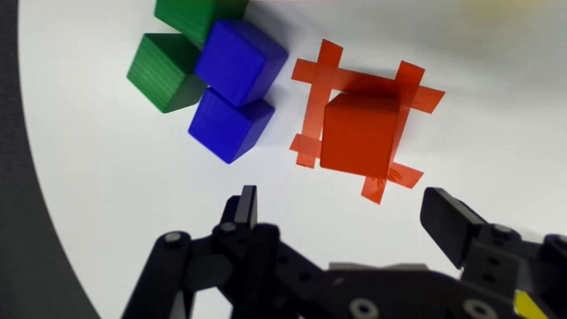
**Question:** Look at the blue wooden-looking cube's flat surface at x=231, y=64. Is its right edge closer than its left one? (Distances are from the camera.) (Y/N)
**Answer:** Y

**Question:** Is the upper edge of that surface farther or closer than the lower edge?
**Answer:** closer

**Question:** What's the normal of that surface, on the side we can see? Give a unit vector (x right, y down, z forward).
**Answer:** [-0.37, 0.39, -0.84]

